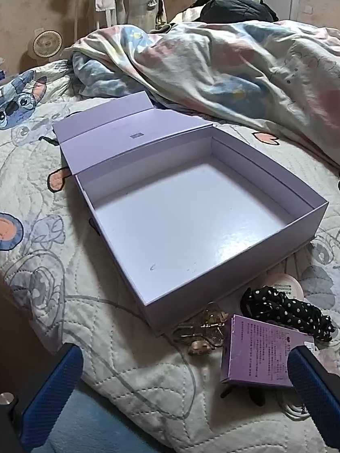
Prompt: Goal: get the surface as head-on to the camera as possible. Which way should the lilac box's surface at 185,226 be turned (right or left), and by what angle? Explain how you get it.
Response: Normal (right, down, forward): (-0.10, -0.68, -0.73)
Result: Turn it 4° right

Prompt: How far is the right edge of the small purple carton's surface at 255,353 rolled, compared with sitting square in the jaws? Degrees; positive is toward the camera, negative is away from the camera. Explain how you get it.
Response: Normal (right, down, forward): (0.29, -0.61, -0.74)
Line between the fingertips: (1.00, 0.00, -0.04)
Result: -18

